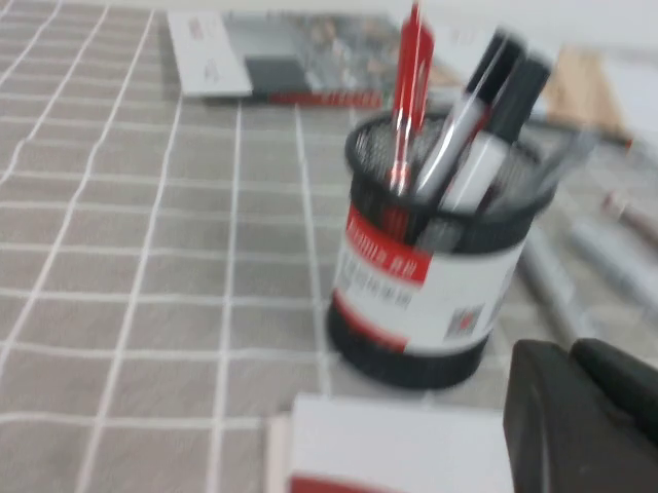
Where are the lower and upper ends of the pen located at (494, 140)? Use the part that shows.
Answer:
(454, 214) and (537, 60)
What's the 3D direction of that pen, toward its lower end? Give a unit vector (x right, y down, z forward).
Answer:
[-0.45, 0.89, 0.13]
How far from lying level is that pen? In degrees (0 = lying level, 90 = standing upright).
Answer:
57 degrees
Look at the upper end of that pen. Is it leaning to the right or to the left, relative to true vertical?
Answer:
To the right
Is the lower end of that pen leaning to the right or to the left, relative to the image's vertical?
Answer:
To the left
